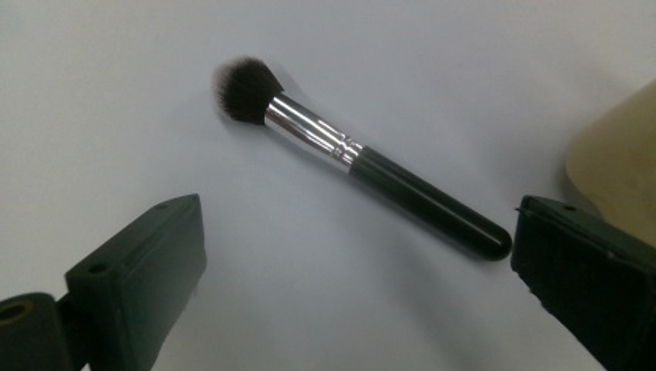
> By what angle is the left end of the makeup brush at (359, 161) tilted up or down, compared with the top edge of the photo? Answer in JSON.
{"direction": "up", "degrees": 32}
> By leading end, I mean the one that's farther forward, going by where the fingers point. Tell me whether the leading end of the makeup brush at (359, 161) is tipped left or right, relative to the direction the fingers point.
left
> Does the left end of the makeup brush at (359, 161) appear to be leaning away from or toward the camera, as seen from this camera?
away
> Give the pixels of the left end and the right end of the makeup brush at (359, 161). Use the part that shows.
(215, 73) and (508, 253)
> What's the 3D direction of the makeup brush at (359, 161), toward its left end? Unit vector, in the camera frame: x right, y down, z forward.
[-0.83, -0.53, 0.16]
